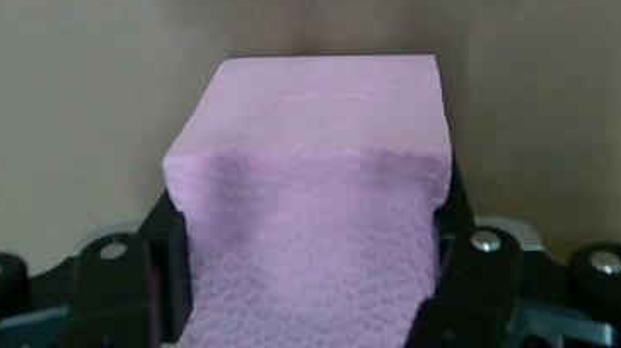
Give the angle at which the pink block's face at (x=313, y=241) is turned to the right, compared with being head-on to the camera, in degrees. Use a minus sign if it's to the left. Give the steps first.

Normal (right, down, forward): (-0.11, 0.40, -0.91)
Result: -7

